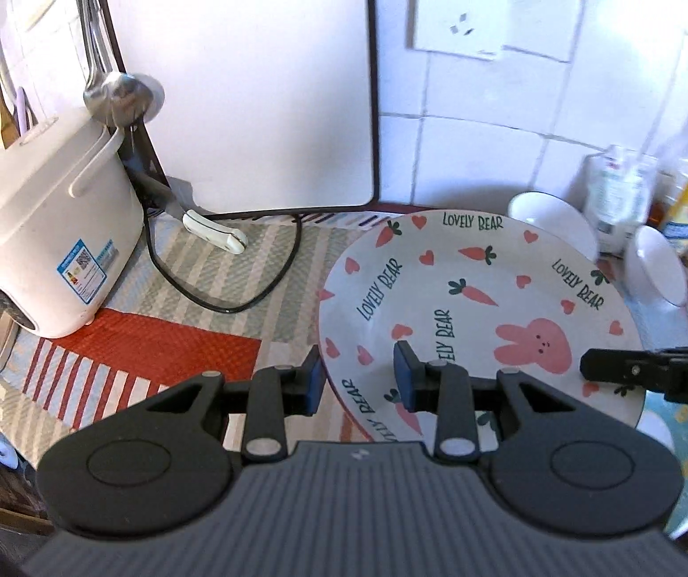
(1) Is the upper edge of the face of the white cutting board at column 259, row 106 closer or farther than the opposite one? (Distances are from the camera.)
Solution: Closer
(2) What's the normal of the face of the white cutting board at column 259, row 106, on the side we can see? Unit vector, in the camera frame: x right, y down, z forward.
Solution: (-0.04, 0.79, -0.61)
